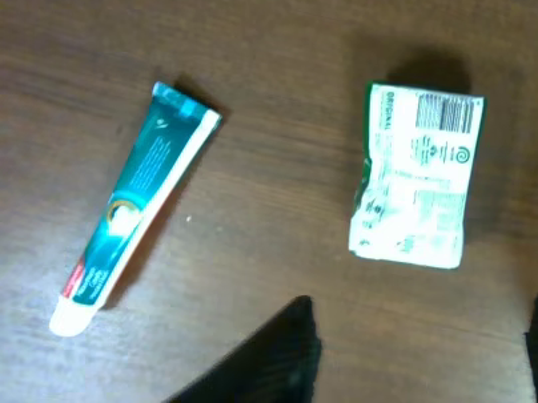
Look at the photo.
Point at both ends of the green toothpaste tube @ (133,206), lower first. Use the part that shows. (60,335) and (193,98)
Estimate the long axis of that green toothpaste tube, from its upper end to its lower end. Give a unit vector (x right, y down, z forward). (-0.45, 0.84, 0.29)
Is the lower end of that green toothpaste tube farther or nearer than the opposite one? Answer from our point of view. farther
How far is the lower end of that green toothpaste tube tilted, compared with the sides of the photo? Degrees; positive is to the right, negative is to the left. -29
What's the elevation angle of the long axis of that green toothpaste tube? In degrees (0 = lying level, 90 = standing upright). 6°
